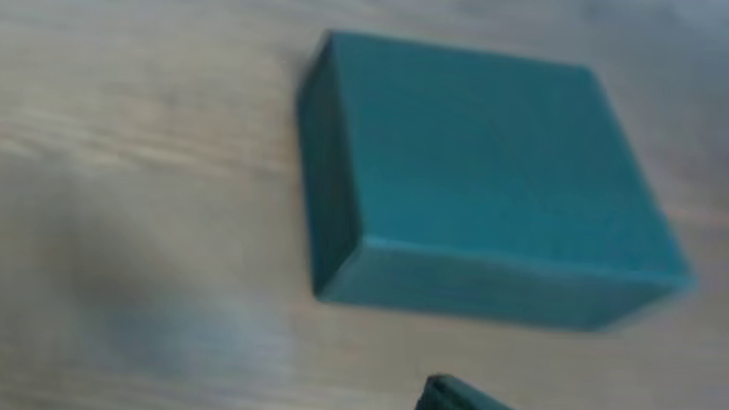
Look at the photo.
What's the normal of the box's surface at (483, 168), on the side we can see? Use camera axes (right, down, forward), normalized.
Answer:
x=0.39, y=-0.53, z=-0.75
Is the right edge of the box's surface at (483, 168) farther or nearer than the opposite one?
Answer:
farther
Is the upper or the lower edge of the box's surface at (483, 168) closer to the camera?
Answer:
the lower edge
